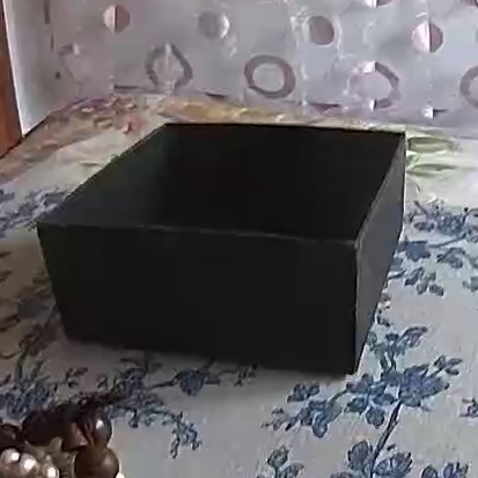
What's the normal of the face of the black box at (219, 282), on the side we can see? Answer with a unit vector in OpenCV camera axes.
[-0.32, 0.45, -0.84]
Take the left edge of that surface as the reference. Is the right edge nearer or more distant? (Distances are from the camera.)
Nearer.
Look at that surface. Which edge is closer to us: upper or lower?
Upper.
